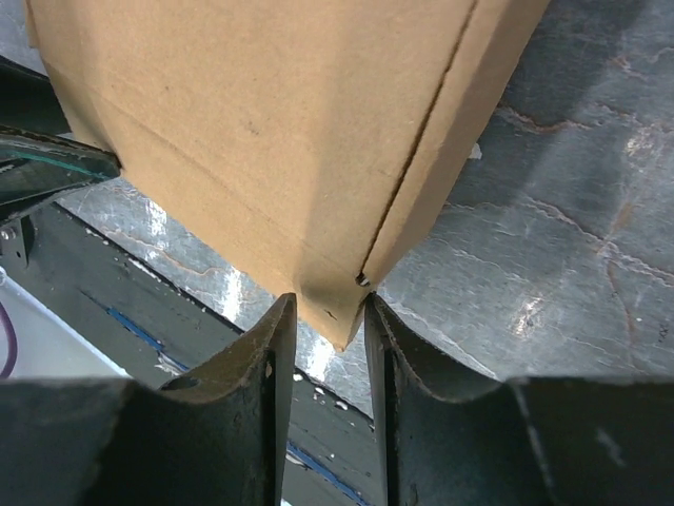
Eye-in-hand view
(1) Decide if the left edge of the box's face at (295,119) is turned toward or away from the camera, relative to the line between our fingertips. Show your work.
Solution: Normal (right, down, forward): (-0.56, 0.41, -0.72)
Line between the fingertips: (1.00, -0.01, 0.01)
Result: away
